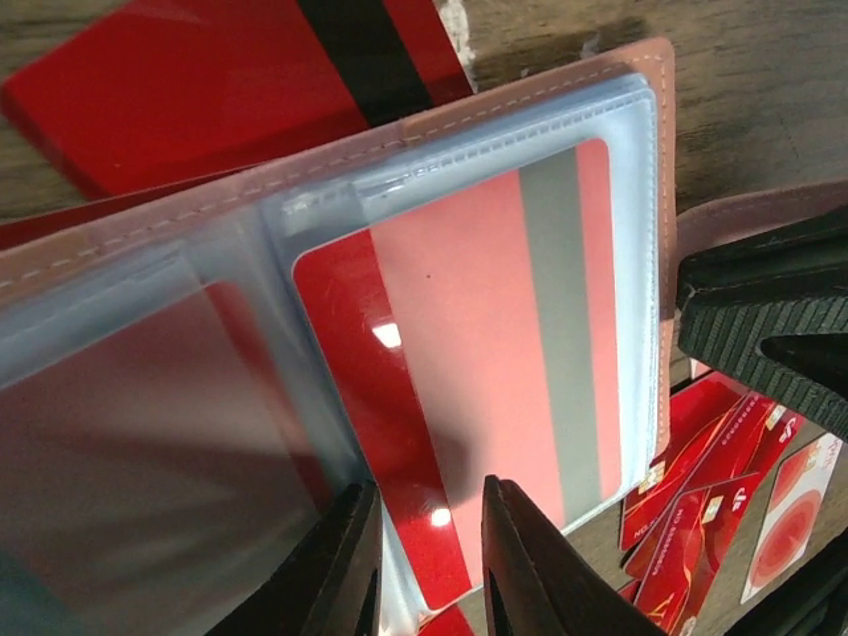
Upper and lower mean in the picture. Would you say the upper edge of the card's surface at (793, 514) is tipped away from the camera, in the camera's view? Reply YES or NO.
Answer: NO
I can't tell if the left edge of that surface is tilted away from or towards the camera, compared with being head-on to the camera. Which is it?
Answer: towards
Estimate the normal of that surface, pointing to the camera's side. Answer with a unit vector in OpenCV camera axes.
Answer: x=0.49, y=0.33, z=-0.81
